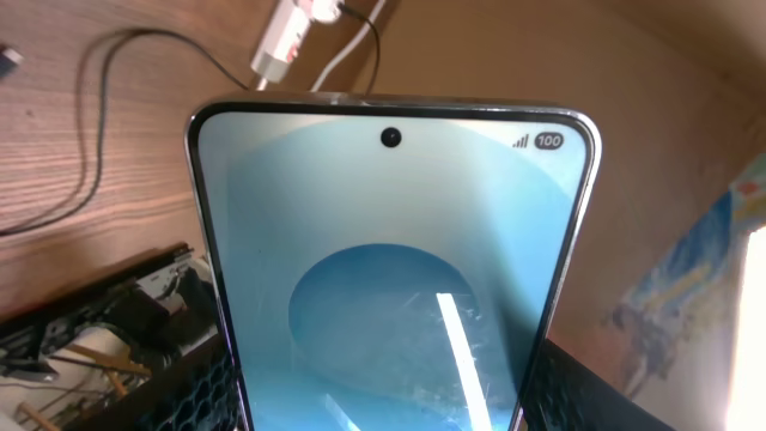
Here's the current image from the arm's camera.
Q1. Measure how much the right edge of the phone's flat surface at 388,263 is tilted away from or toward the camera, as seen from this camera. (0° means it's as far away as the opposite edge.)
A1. Toward the camera by 1 degree.

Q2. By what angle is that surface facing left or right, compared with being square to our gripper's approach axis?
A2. Left by 1 degree.

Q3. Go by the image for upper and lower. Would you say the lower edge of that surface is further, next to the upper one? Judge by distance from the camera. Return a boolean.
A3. True

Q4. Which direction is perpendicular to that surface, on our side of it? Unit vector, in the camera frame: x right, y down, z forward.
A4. x=-0.03, y=0.42, z=-0.91

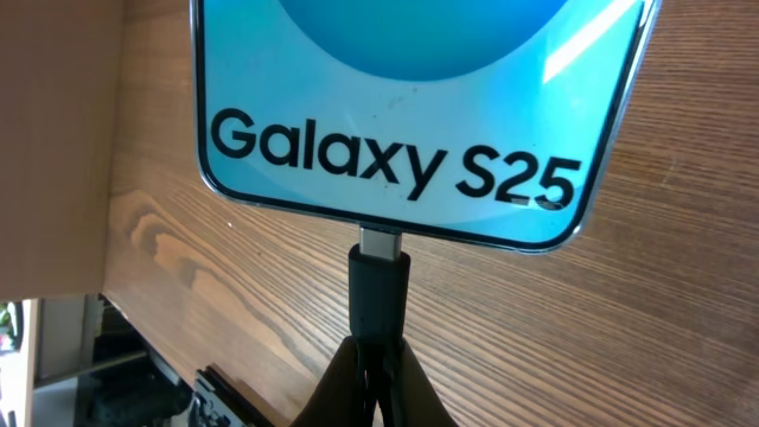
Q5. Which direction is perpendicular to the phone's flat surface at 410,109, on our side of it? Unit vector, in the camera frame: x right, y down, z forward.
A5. x=-0.16, y=0.31, z=-0.94

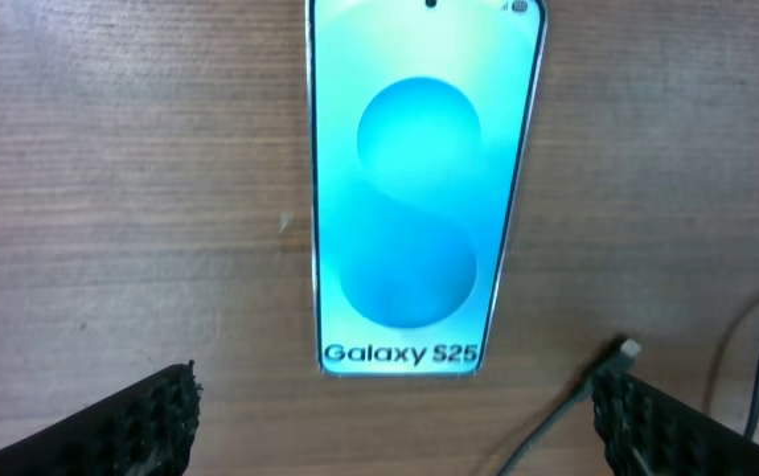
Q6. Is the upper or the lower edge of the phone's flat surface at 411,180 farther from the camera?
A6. The lower edge.

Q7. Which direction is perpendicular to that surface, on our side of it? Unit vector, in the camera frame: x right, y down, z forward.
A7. x=0.04, y=0.45, z=-0.89

